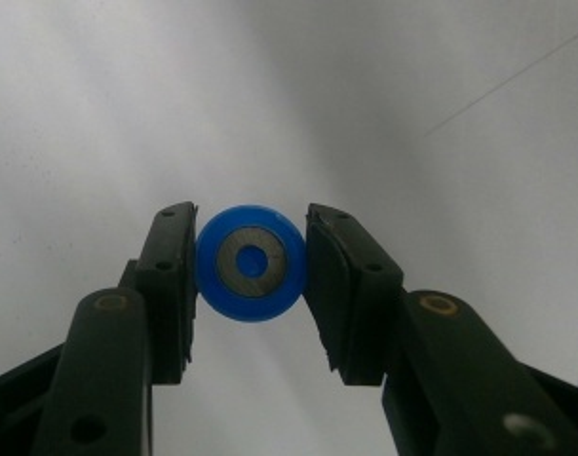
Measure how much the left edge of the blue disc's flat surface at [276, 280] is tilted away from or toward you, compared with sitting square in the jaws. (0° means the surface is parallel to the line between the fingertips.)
0°

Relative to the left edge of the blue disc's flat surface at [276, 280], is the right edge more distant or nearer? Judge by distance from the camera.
more distant

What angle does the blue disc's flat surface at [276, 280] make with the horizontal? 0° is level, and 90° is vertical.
8°

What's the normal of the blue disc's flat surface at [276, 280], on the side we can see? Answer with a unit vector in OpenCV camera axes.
[0.18, 0.02, -0.98]

